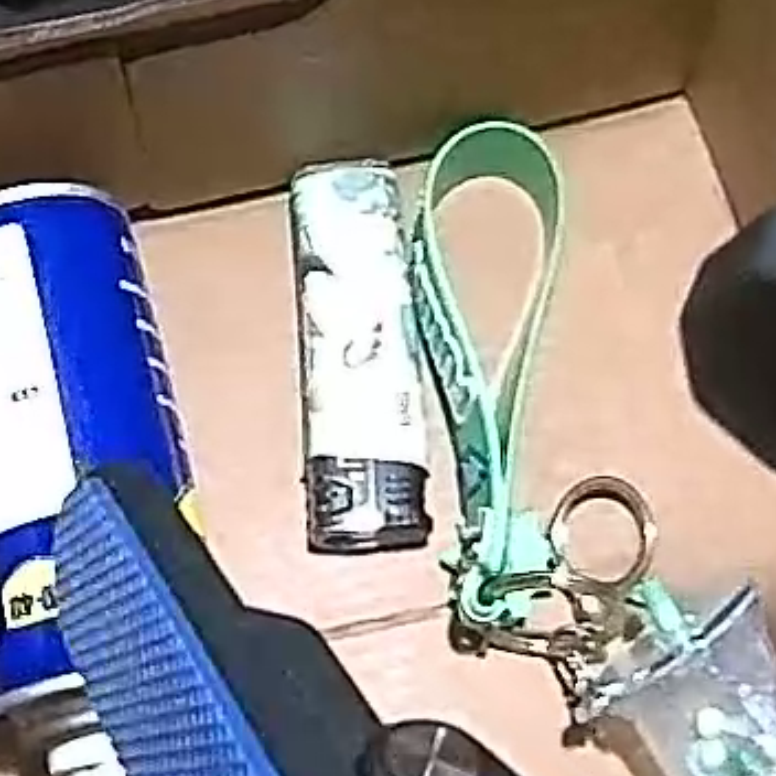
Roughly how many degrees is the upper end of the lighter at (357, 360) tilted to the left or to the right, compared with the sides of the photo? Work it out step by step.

Ends: upper (335, 165); lower (370, 555)
Result: Left by 5 degrees.

